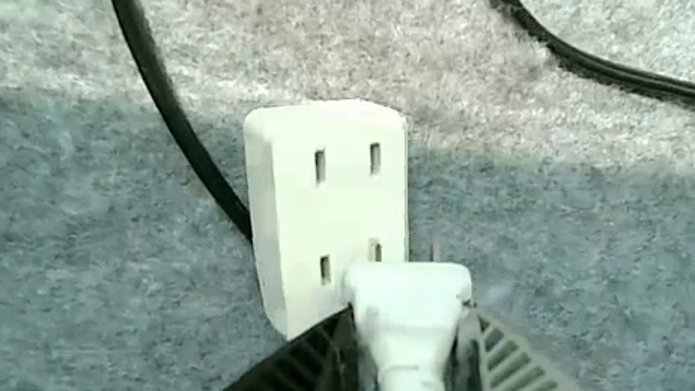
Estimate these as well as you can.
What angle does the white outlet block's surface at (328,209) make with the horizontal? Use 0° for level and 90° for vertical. 11°
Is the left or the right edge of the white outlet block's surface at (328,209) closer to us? left
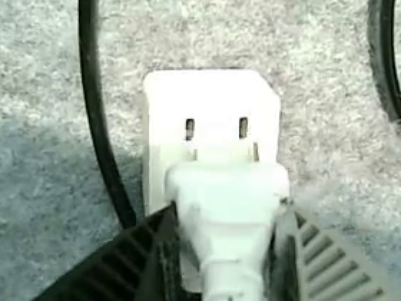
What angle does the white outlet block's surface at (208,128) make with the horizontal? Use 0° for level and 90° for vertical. 5°
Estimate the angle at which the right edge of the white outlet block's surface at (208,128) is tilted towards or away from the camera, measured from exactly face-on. 4° away
